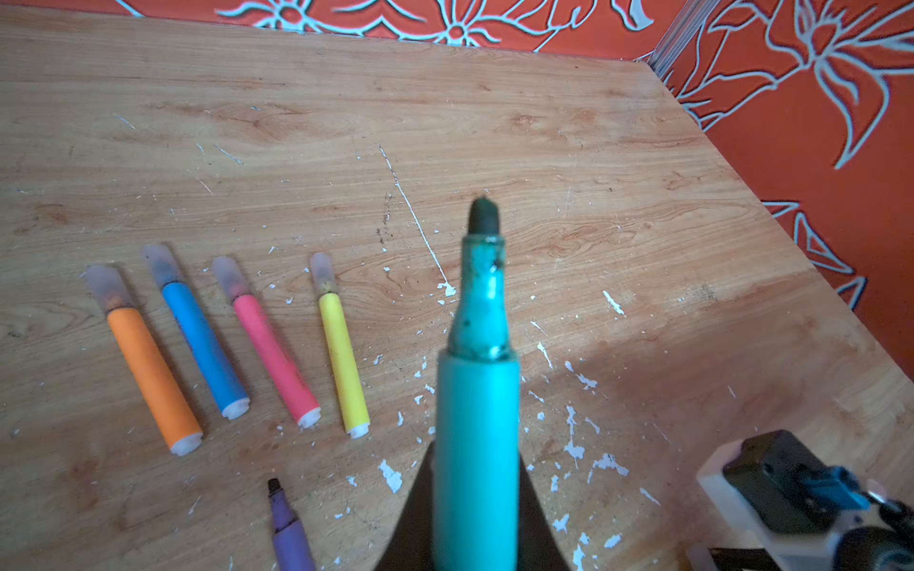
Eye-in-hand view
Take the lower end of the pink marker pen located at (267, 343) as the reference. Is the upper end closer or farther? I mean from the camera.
farther
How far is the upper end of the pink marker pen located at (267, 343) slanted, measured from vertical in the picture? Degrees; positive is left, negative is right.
30
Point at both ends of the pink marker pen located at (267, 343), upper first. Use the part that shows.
(217, 257) and (313, 424)
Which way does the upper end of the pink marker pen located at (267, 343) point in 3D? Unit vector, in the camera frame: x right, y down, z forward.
(-0.63, -0.75, 0.22)
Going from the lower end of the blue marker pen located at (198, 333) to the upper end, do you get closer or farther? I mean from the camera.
farther
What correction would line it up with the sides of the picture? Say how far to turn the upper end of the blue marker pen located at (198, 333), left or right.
turn it 28 deg right
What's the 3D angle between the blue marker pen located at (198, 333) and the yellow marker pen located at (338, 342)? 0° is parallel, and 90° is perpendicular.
19 deg
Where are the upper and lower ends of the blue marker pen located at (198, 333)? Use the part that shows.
(151, 243) and (241, 415)
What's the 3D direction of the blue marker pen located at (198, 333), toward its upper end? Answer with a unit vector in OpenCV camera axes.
(-0.63, -0.74, 0.24)
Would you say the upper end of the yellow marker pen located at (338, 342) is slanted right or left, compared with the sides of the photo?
left
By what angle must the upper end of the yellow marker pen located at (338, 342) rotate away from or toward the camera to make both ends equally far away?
turn it 21 deg toward the camera
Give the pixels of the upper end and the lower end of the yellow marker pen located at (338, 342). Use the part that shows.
(318, 252) and (359, 437)
